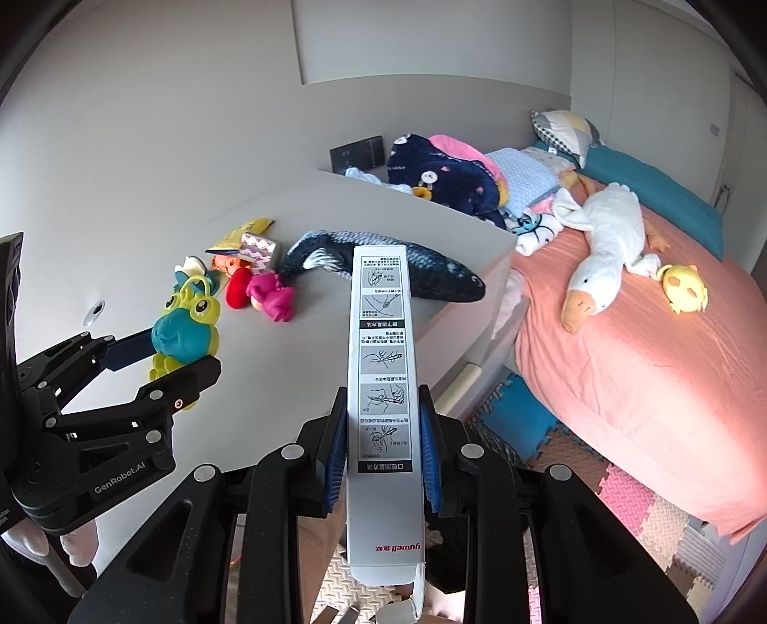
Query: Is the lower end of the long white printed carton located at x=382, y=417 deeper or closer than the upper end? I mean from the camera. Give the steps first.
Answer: Ends: lower x=387, y=585; upper x=377, y=244
Axis, upper to lower (right, down, forward): x=0.03, y=0.85, z=-0.53
Result: Closer
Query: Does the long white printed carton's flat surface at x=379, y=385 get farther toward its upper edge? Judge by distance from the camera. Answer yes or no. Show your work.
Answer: Normal (right, down, forward): x=0.00, y=-0.54, z=-0.84
Result: Yes
